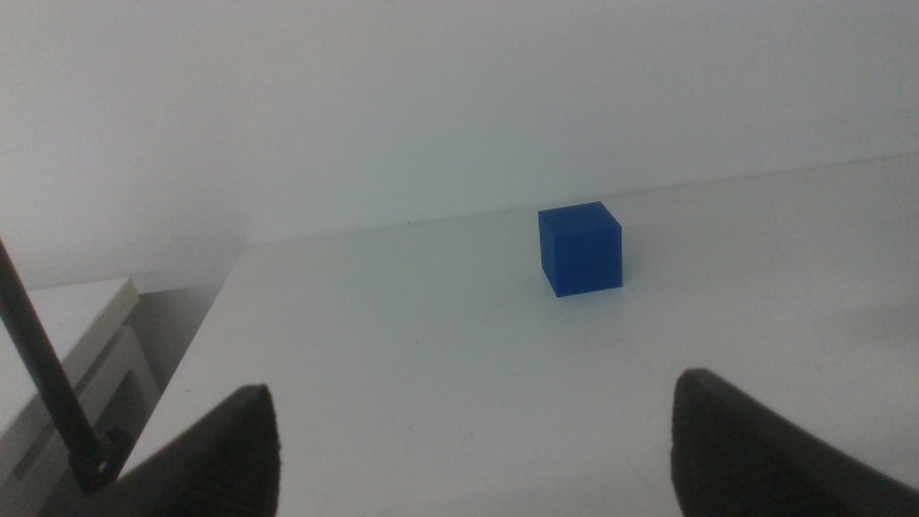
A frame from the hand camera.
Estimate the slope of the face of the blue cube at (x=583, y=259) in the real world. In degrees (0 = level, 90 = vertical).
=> 86 degrees
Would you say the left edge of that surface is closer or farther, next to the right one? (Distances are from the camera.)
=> closer
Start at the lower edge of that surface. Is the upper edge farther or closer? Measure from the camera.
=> closer
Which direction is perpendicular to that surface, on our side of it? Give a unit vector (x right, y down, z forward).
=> (0.08, 0.51, -0.86)
